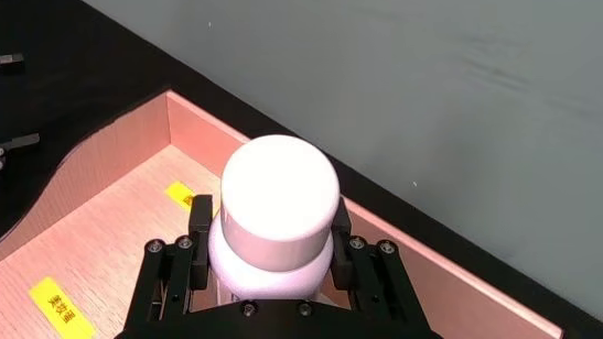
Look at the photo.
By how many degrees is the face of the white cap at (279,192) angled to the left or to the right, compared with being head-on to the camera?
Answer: to the right by 4 degrees
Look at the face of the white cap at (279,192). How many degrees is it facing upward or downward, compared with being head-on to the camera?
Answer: upward by 35 degrees
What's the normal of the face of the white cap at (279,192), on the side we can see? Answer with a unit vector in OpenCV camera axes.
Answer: (0.09, -0.61, -0.78)
